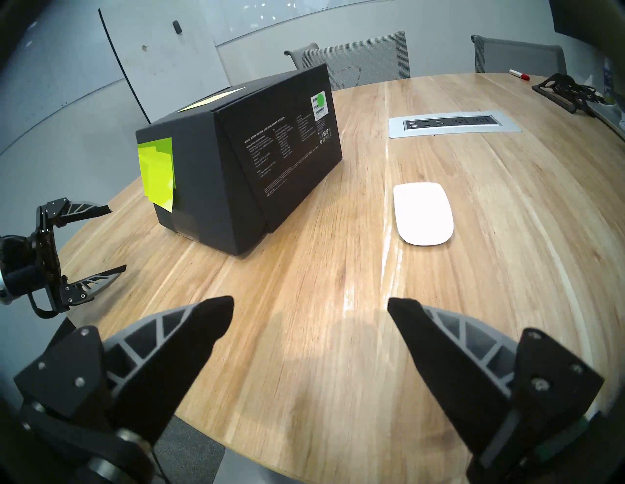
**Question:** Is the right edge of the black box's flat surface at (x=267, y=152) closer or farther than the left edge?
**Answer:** farther

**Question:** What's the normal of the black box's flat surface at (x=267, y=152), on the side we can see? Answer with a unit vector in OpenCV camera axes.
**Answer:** x=0.82, y=0.24, z=-0.53

